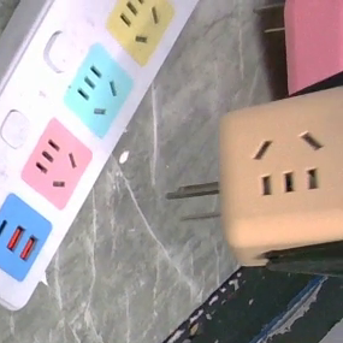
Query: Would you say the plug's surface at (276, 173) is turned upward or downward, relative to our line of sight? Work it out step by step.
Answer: Normal (right, down, forward): [-0.17, -0.33, -0.93]
Result: upward
